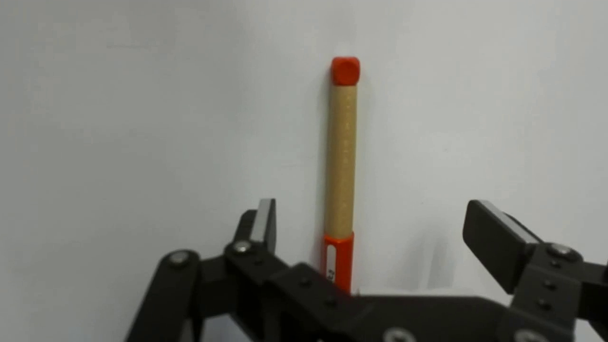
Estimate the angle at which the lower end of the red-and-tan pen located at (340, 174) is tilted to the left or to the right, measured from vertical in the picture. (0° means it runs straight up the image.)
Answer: left by 2°
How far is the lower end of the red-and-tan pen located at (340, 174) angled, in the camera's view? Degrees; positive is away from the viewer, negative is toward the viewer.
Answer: 19
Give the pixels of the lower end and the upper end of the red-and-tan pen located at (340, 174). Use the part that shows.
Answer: (336, 291) and (344, 57)
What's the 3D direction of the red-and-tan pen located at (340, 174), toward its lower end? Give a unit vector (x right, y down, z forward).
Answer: (0.00, 0.96, 0.29)
